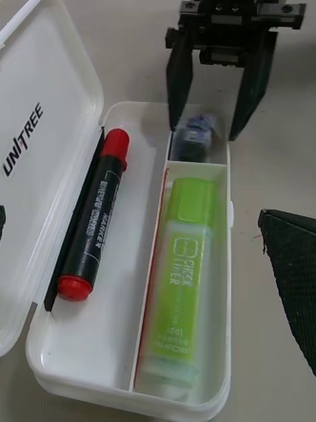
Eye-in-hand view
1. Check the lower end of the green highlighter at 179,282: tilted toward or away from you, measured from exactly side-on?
Toward me.
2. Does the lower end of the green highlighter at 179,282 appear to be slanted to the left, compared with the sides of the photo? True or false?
True.
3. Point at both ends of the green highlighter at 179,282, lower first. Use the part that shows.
162,397 and 194,178
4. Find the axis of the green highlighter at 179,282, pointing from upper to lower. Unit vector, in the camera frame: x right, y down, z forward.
(-0.16, 0.79, -0.59)
